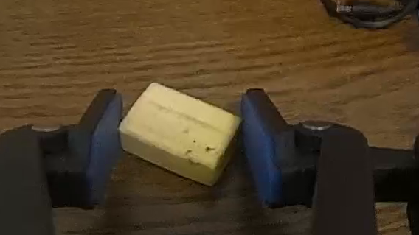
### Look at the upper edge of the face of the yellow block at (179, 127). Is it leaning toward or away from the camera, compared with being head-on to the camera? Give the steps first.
Normal (right, down, forward): [-0.01, -0.53, -0.85]
Result: away

